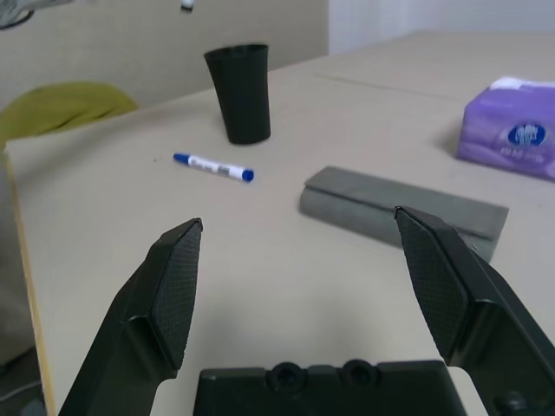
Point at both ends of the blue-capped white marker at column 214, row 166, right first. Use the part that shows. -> column 253, row 177 and column 173, row 156
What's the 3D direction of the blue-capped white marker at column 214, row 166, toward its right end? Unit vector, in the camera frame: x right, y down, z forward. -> (0.80, 0.25, -0.54)
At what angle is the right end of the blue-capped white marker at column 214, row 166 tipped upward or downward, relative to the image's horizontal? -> Down by 15°
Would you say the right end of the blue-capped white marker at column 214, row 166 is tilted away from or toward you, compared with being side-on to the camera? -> Toward
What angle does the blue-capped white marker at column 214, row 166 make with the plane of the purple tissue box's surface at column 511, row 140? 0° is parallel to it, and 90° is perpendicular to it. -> 8°
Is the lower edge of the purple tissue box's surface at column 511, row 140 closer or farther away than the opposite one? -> Farther away
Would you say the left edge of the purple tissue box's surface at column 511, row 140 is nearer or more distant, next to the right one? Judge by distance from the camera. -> More distant
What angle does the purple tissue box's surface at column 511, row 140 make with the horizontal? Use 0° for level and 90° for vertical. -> 90°
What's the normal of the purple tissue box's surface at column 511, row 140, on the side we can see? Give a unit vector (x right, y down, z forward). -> (-0.69, 0.47, -0.55)
